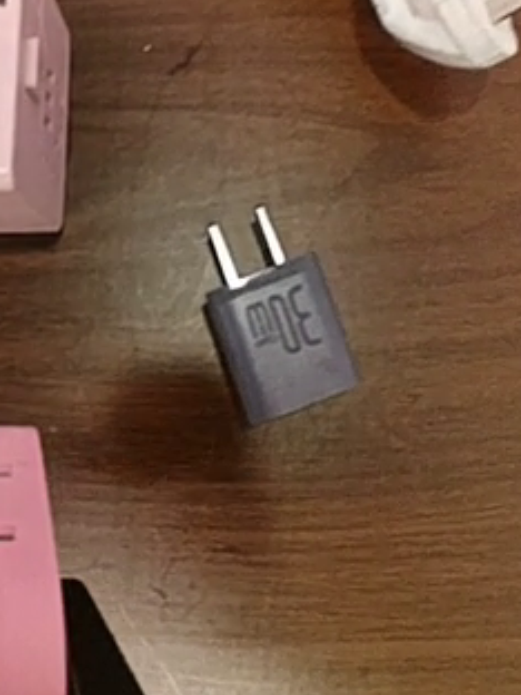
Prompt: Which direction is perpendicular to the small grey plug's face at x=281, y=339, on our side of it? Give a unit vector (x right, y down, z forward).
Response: [0.09, -0.02, -1.00]

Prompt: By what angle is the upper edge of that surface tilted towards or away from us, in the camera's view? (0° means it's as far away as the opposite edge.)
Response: 2 degrees away

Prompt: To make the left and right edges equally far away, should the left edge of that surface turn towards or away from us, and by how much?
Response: turn it 7 degrees away from us

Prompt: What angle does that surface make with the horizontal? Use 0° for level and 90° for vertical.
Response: 0 degrees

